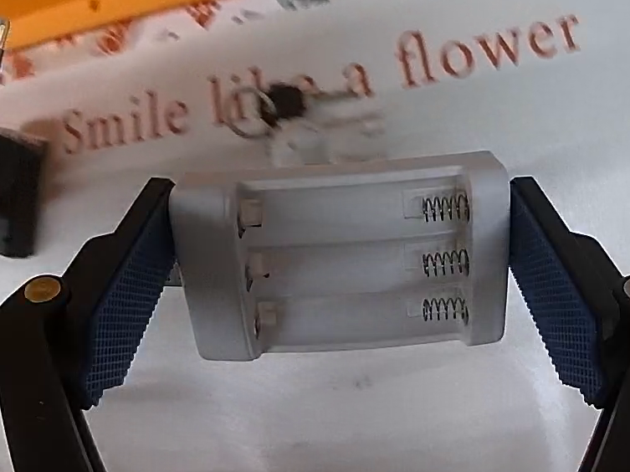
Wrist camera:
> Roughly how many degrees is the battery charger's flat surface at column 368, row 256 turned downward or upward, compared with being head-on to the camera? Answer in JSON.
{"direction": "down", "degrees": 19}
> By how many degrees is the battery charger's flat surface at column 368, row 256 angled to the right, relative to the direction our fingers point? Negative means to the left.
-1
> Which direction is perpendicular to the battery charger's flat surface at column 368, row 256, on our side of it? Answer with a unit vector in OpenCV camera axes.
x=-0.07, y=0.29, z=-0.96
